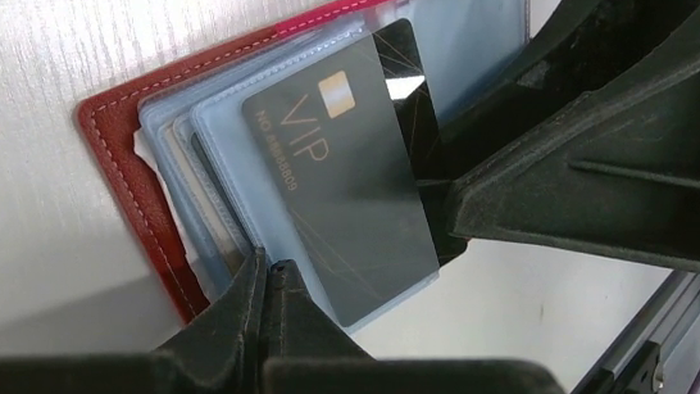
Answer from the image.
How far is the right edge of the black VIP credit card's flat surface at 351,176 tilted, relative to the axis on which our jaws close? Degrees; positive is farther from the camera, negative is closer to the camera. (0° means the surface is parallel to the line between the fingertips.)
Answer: 26
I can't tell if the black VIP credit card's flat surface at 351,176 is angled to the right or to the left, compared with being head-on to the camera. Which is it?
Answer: right
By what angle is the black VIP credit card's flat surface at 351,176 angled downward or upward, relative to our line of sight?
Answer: 12° down
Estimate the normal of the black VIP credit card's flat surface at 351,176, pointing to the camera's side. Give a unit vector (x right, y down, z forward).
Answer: [0.52, 0.22, -0.83]
